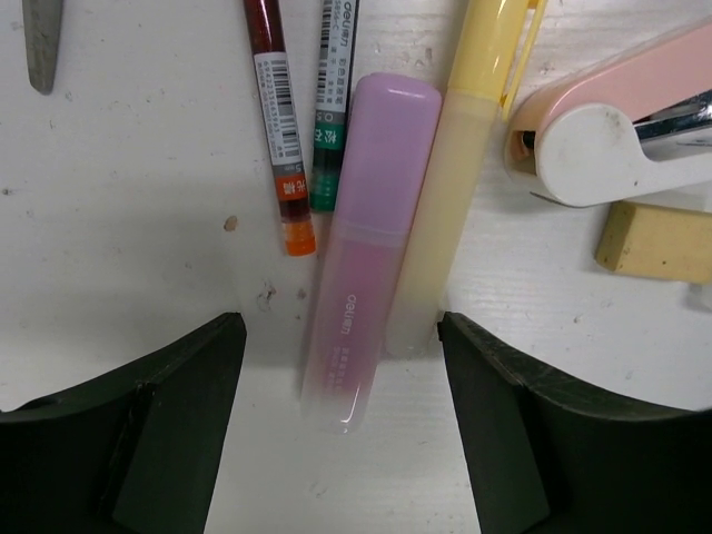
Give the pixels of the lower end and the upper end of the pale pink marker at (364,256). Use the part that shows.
(325,430) and (404,76)
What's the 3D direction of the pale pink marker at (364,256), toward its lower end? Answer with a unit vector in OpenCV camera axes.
x=-0.20, y=0.91, z=0.36
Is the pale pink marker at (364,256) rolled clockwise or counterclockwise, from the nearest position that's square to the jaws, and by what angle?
clockwise by 14°
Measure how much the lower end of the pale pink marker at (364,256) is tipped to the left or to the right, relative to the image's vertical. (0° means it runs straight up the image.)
to the left by 12°
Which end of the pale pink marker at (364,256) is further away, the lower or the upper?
the lower end
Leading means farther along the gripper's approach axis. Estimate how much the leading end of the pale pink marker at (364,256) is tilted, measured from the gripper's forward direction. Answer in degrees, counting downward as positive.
-61
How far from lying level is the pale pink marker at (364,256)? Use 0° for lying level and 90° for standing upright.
3°
